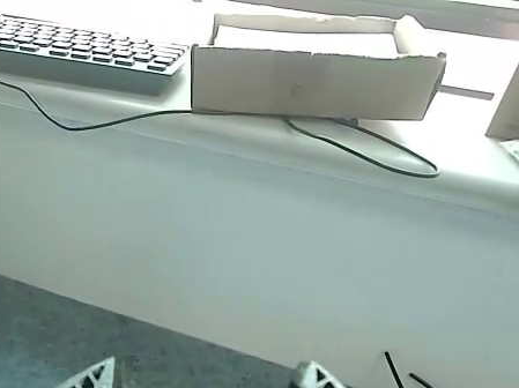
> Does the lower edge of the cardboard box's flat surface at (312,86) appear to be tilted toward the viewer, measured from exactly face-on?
no
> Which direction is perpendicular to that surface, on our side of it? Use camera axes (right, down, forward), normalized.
[0.03, 0.49, -0.87]
